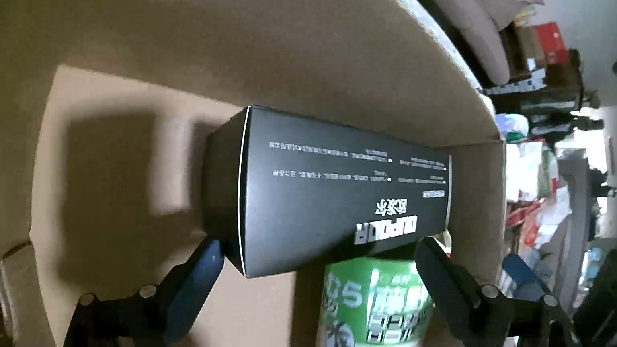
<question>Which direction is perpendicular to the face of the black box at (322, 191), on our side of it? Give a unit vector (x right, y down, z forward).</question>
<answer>x=0.55, y=0.03, z=-0.83</answer>
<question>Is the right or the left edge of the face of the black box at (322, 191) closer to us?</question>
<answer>The left edge.</answer>
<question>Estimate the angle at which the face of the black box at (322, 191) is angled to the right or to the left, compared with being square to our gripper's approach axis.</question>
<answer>To the right by 36 deg.</answer>
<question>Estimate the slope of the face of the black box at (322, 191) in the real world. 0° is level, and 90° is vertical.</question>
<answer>3 deg.</answer>
